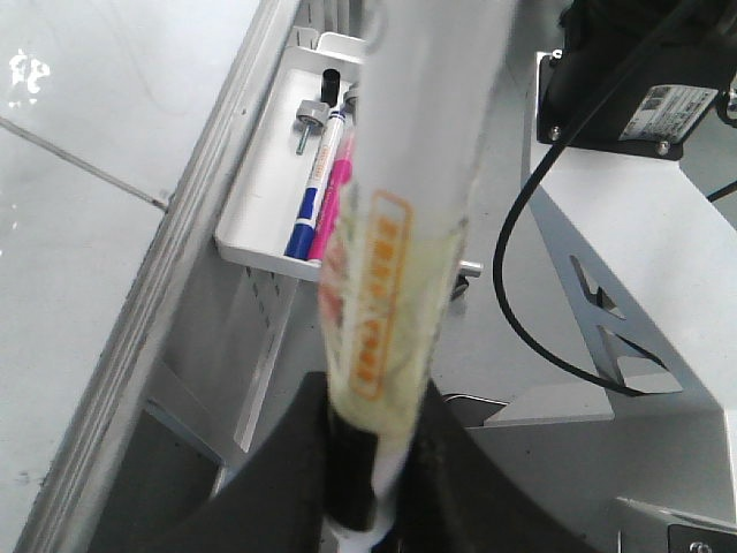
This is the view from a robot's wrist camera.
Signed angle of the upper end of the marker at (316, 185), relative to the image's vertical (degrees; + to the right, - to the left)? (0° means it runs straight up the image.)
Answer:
17
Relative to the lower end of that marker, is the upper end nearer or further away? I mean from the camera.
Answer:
further away
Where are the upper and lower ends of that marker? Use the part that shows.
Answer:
(339, 110) and (294, 258)
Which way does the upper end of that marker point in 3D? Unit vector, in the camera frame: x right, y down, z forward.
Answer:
(0.19, -0.85, 0.49)
